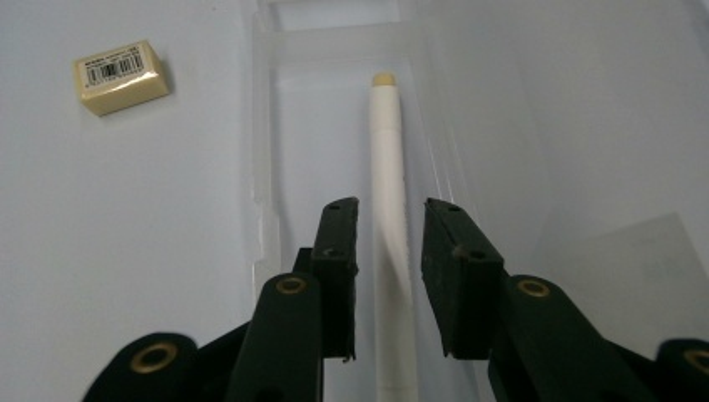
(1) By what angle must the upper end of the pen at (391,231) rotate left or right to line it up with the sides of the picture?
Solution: Turn it 3° right
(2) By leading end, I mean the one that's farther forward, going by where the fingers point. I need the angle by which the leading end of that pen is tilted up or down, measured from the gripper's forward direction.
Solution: 52° up
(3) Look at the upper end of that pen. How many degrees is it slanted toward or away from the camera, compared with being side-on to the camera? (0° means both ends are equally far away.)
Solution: 18° away from the camera
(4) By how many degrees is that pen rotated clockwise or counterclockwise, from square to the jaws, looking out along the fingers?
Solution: 1° counterclockwise
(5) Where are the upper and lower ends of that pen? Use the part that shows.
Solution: (383,72) and (398,401)
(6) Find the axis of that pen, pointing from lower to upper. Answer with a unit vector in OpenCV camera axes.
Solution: x=-0.01, y=-0.94, z=0.34
